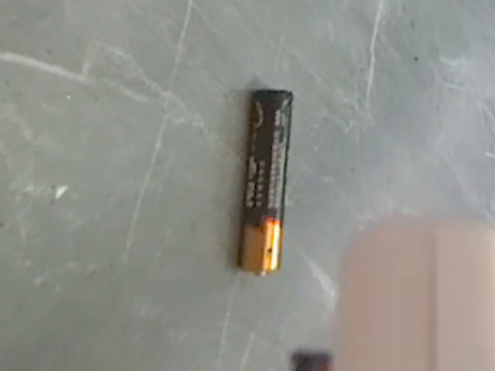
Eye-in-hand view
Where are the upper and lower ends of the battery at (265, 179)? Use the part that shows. (272, 89) and (256, 273)
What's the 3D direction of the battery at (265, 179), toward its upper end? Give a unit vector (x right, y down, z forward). x=0.07, y=-1.00, z=0.02
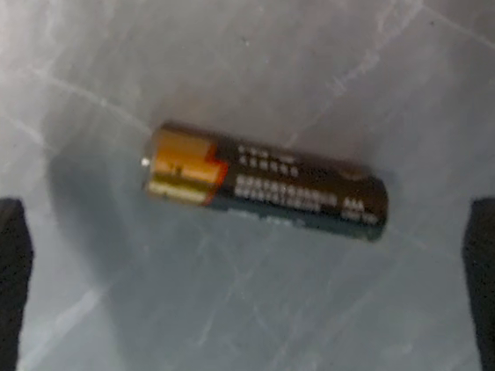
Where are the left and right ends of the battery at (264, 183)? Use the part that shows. (145, 154) and (387, 213)
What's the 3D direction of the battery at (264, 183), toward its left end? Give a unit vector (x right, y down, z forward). x=-0.95, y=-0.20, z=-0.24
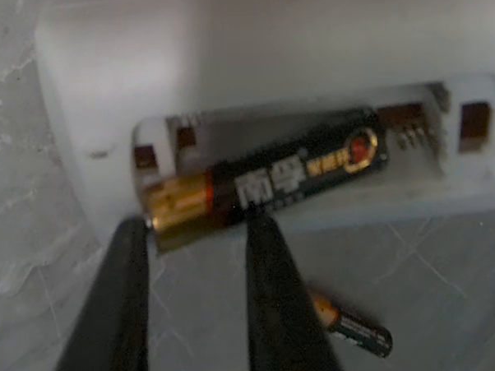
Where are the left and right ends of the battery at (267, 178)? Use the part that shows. (148, 226) and (385, 131)
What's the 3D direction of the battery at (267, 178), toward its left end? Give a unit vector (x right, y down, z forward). x=-0.94, y=0.33, z=-0.05
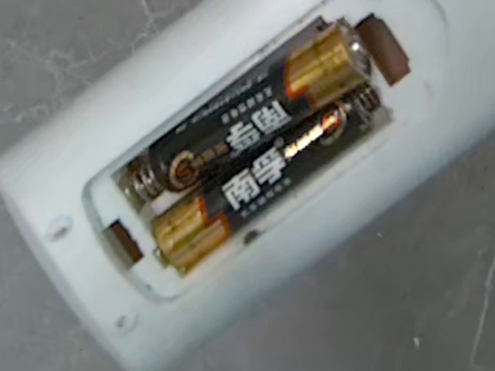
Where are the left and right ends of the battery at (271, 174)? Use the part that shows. (160, 254) and (377, 98)
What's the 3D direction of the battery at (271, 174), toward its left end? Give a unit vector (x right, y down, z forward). x=-0.81, y=0.53, z=0.24
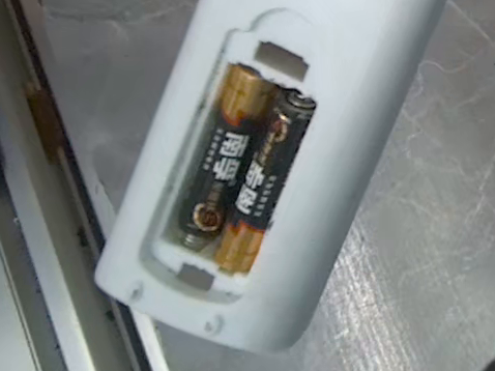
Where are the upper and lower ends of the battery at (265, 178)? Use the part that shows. (299, 91) and (228, 273)
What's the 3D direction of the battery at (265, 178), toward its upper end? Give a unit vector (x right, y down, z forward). x=0.24, y=-0.81, z=-0.54
